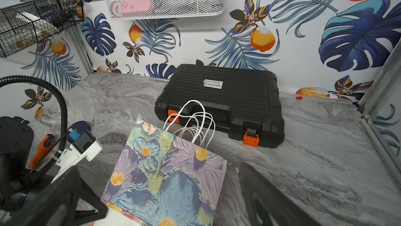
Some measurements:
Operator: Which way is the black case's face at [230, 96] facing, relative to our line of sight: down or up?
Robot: Up
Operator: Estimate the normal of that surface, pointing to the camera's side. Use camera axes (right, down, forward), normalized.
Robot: (0.01, -0.73, -0.68)
